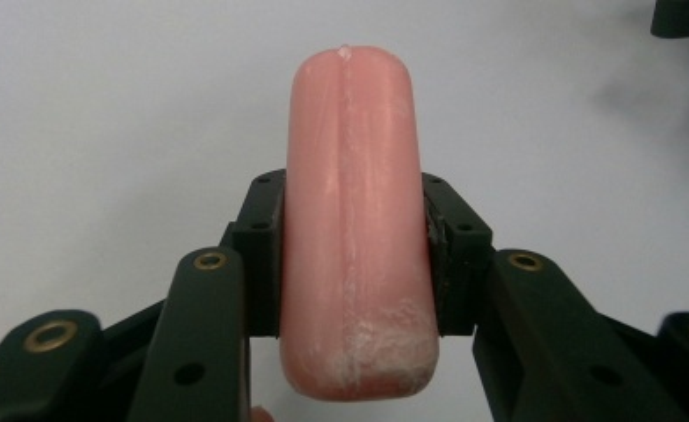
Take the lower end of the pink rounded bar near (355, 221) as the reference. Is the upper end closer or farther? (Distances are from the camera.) farther
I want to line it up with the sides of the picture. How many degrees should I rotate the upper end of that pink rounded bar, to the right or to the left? 0 deg
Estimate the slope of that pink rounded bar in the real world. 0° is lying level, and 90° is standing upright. 2 deg
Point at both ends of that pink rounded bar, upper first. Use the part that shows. (356, 46) and (354, 400)
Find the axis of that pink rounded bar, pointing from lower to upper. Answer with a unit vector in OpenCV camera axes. x=0.02, y=-0.93, z=0.36
